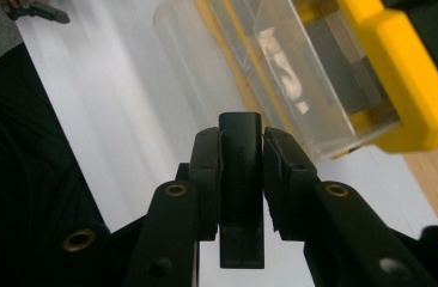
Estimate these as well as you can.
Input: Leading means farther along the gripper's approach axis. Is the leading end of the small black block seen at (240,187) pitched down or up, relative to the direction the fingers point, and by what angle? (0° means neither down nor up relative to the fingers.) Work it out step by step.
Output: Ends: upper (241,112); lower (239,268)
Axis, lower to upper (right, down, forward): [0.03, -0.98, 0.20]
Fingers: [0.00, -0.31, 0.95]
Result: Up by 60 degrees.
